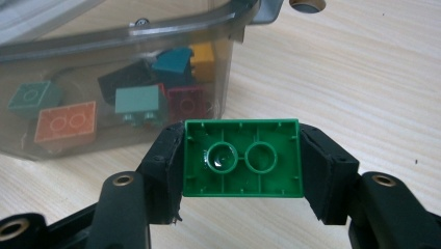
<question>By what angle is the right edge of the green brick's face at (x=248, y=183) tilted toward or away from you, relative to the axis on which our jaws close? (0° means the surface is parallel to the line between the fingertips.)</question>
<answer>Toward by 5 deg</answer>
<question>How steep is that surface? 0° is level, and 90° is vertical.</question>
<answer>17 deg</answer>
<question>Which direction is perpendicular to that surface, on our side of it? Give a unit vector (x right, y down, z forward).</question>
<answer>(-0.08, -0.22, -0.97)</answer>
